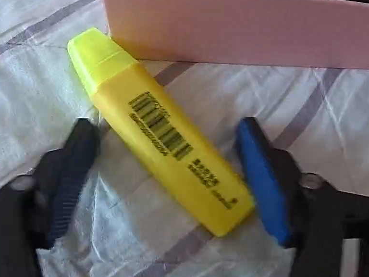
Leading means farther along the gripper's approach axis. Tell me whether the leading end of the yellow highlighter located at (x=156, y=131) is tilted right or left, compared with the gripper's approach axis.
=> left
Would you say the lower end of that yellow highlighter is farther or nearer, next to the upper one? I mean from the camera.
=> nearer
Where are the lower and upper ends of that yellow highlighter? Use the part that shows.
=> (x=239, y=223) and (x=78, y=33)
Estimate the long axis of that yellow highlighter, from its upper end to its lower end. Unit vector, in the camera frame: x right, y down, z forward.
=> [0.65, 0.75, -0.12]
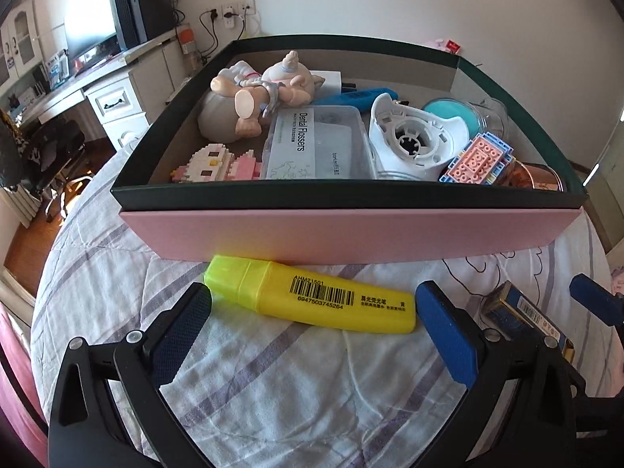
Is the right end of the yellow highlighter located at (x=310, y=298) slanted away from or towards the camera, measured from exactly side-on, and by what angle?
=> 2° towards the camera
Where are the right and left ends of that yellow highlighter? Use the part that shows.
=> (x=416, y=318) and (x=206, y=267)
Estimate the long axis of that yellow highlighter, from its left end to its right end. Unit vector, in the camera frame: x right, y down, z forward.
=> [0.97, 0.23, -0.08]
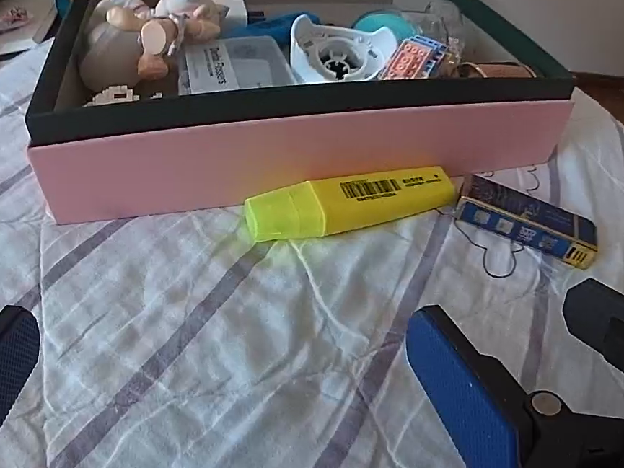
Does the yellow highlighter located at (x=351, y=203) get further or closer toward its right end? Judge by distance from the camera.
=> further
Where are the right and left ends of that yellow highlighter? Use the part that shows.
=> (x=455, y=183) and (x=246, y=222)
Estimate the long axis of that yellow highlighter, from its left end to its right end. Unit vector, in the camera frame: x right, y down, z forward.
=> [0.93, -0.18, 0.33]
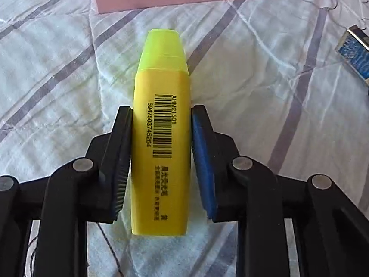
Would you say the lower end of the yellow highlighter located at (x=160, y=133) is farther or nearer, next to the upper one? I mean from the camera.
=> nearer
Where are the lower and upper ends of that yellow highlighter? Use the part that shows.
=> (x=156, y=236) and (x=164, y=28)
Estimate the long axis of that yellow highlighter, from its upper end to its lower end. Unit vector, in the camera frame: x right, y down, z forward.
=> [0.00, 0.97, -0.23]
